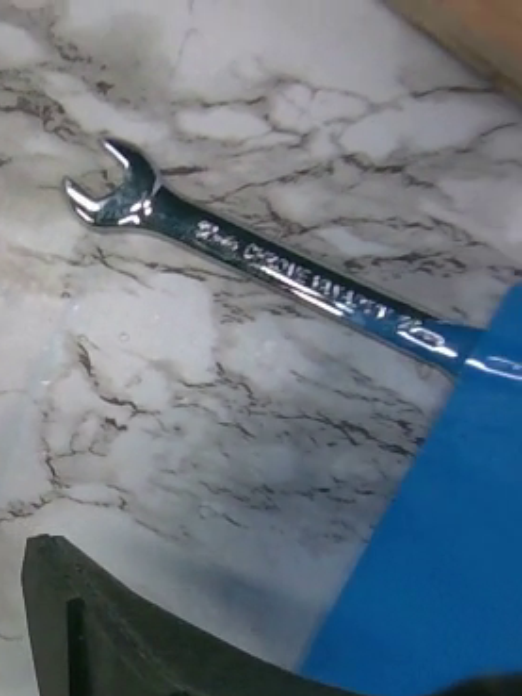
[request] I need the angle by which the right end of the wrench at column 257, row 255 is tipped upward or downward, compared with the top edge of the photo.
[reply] Down by 26°
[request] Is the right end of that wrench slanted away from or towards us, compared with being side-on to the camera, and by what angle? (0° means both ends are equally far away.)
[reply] Away by 5°
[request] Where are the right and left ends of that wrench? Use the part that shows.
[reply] column 468, row 357 and column 71, row 166
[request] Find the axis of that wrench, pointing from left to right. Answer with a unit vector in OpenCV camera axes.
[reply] x=0.86, y=0.48, z=0.15
